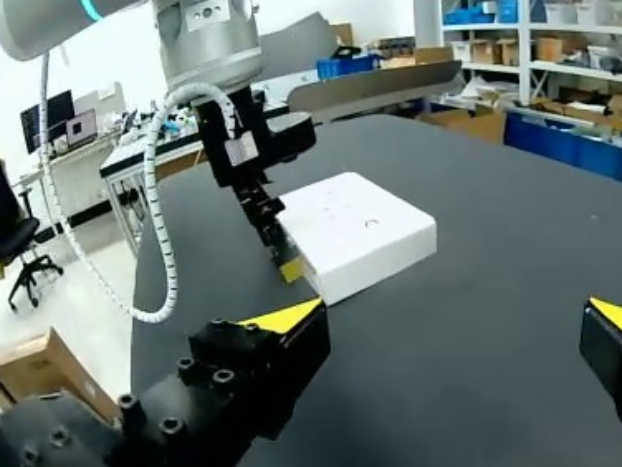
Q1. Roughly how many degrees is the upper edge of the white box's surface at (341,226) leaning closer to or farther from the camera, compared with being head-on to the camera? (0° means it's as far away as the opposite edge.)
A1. 61 deg farther

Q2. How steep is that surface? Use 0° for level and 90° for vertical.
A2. 1 deg

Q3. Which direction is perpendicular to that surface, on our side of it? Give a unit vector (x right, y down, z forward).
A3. (-0.23, -0.85, -0.48)

